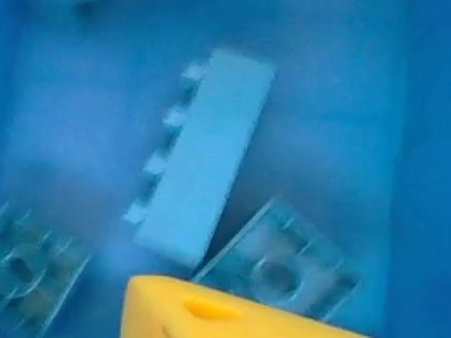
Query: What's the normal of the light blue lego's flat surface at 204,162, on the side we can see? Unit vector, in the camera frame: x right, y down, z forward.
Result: (0.01, -0.17, -0.99)
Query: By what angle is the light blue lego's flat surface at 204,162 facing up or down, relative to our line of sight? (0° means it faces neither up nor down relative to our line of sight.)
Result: 10 degrees up.
